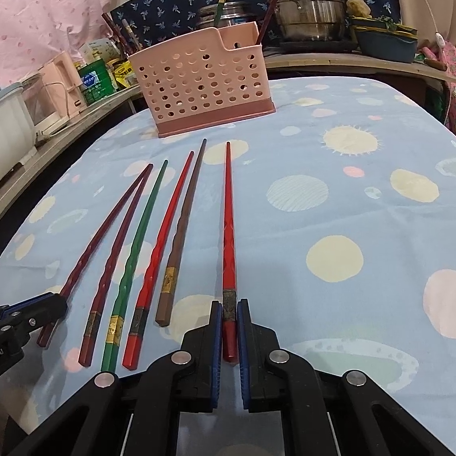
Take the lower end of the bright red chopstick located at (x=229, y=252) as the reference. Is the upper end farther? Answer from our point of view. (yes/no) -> Yes
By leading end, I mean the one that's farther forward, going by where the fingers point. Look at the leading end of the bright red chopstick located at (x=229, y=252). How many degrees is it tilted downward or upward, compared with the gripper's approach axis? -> 32 degrees up
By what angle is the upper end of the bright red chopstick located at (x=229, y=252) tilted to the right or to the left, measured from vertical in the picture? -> 1 degree left
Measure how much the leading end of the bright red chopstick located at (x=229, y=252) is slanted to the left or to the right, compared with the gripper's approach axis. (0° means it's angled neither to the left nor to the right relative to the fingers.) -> 1 degree left
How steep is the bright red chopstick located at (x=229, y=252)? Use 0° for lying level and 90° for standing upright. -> 2 degrees
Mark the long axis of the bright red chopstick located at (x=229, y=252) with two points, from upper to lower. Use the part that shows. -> (x=227, y=141) and (x=230, y=363)
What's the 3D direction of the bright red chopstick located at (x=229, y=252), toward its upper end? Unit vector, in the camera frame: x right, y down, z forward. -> (0.00, -0.67, 0.74)
